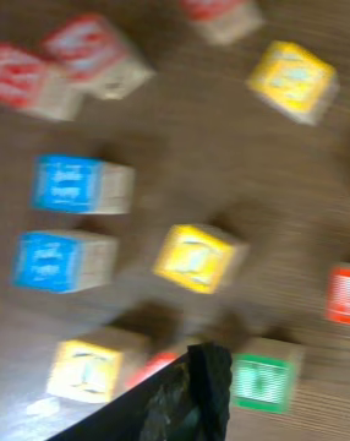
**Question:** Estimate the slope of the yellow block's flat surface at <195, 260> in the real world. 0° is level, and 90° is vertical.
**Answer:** 0°

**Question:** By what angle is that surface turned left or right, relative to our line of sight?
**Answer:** 24° left

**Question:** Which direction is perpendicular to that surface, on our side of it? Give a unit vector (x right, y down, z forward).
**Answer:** x=-0.44, y=0.00, z=-0.90

